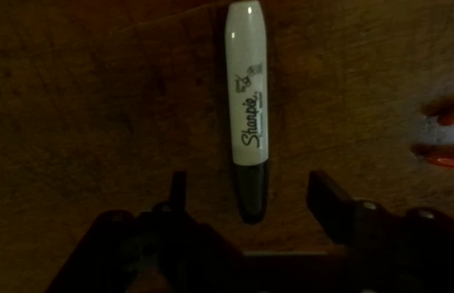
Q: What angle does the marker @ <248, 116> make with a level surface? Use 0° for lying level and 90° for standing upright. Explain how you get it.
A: Ends: upper <243, 1>; lower <253, 223>
Axis, lower to upper (right, down, forward): [-0.08, -0.88, -0.46]
Up: [0.12, 0.52, -0.85]
Result: 4 degrees
